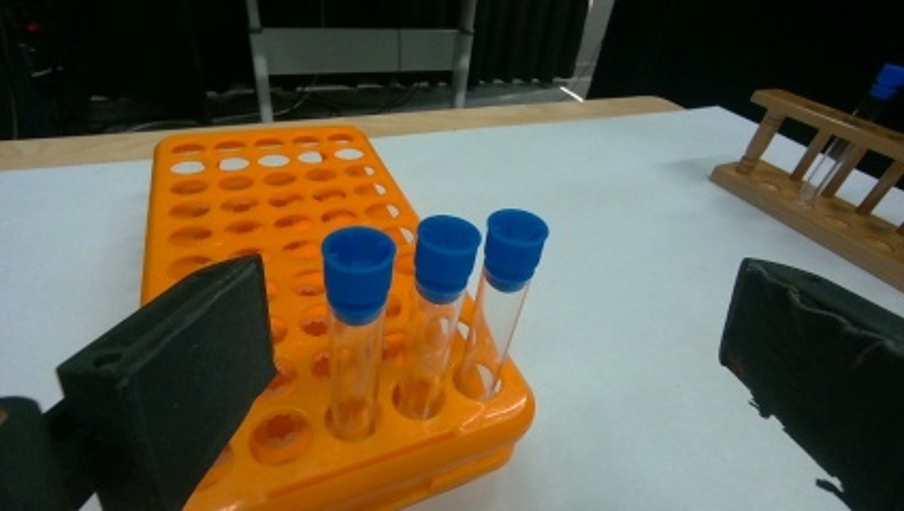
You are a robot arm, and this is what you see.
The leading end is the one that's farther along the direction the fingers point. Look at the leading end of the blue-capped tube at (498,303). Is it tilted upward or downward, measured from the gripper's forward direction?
downward
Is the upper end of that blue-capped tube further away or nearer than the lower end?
nearer
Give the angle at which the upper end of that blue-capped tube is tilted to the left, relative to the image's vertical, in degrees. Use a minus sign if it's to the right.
-16
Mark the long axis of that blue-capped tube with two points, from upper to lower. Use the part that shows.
(524,211) and (472,397)
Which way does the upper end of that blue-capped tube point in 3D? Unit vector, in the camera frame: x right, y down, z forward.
x=0.13, y=-0.76, z=-0.64
